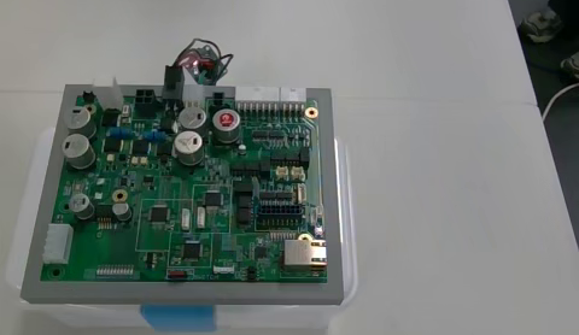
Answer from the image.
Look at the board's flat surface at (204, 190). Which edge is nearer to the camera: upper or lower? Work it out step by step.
Normal (right, down, forward): (0.04, -0.52, -0.85)
Result: Lower.

